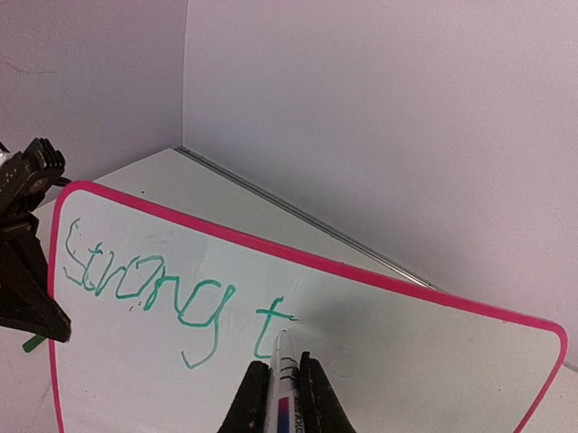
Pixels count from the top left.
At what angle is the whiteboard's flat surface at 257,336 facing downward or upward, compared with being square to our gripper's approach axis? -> Up by 26°.
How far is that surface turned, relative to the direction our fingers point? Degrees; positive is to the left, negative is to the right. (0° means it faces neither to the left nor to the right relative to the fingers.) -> 6
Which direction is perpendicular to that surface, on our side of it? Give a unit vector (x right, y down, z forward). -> [-0.07, 0.01, -1.00]
